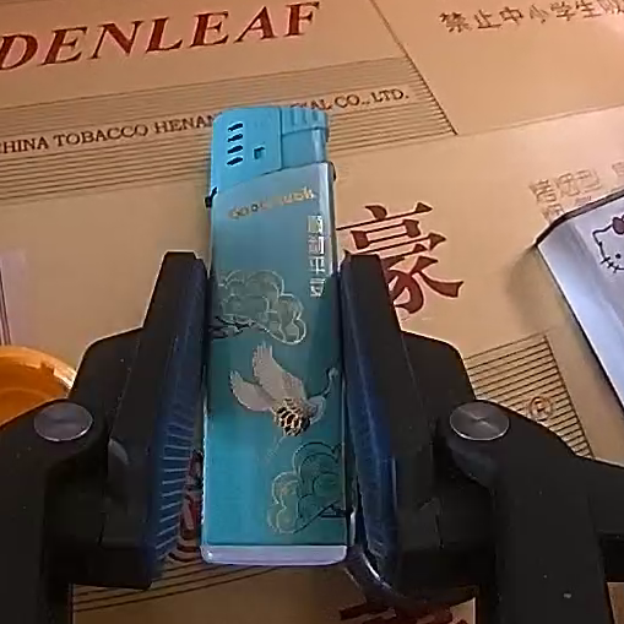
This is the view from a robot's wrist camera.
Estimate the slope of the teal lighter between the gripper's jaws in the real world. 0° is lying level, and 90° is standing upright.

4 degrees

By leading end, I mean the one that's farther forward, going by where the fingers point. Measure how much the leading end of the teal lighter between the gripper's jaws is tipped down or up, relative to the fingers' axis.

up by 36 degrees

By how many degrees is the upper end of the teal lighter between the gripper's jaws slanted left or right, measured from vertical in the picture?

0 degrees

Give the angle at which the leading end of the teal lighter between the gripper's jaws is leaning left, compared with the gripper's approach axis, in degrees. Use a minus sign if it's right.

0

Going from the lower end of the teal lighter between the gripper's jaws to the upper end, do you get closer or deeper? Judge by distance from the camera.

deeper

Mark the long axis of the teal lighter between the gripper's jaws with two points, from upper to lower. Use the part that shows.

(x=271, y=107) and (x=273, y=565)

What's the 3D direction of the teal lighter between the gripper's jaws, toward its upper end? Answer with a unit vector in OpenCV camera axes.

x=-0.03, y=-0.93, z=0.36

